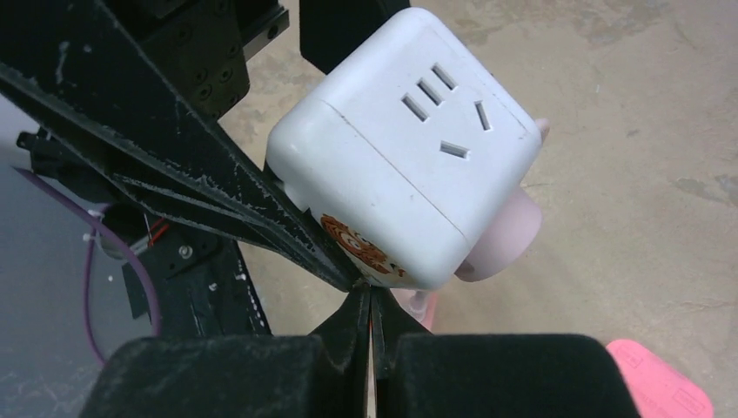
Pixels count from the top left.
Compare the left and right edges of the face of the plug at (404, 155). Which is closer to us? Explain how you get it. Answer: Normal (right, down, forward): [0.30, -0.16, -0.94]
Result: The left edge.
